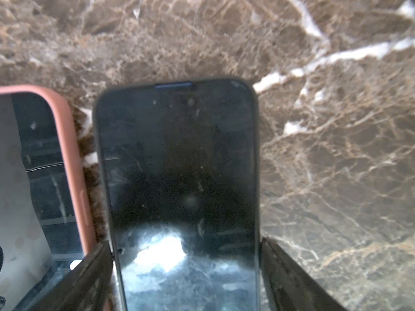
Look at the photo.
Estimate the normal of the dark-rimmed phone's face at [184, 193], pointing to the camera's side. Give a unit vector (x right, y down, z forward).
[0.11, 0.23, -0.97]
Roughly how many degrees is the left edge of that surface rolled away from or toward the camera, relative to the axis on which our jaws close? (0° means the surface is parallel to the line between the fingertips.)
0 degrees
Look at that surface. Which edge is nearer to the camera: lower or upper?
the upper edge
